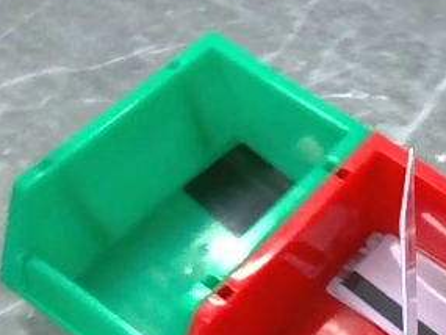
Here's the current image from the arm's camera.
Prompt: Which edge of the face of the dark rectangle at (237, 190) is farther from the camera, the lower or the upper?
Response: upper

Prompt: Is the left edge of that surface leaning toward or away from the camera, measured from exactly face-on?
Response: away

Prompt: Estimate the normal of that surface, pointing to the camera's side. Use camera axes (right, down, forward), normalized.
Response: (-0.18, -0.56, -0.81)

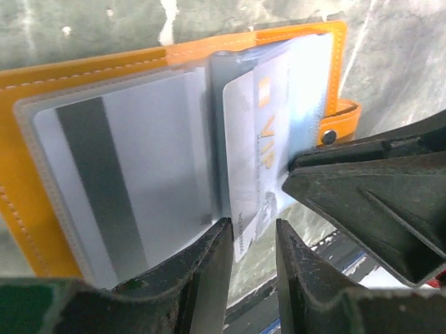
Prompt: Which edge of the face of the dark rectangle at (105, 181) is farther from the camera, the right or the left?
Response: right

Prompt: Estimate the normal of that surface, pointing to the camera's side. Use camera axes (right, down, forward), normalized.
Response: (0.62, 0.38, -0.68)

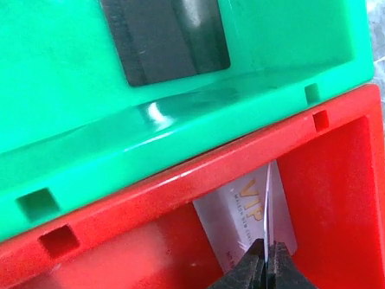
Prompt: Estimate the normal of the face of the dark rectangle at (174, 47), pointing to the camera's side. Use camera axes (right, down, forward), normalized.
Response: (0.37, 0.09, -0.93)

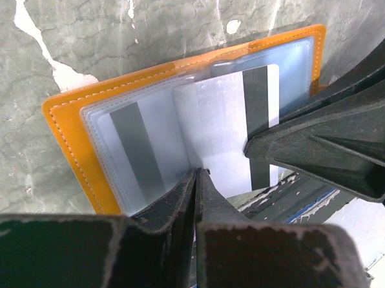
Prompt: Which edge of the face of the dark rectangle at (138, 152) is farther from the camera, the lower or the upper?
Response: lower

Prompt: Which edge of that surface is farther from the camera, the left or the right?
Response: right

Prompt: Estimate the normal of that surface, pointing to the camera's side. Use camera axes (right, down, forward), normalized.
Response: (0.45, 0.43, -0.78)

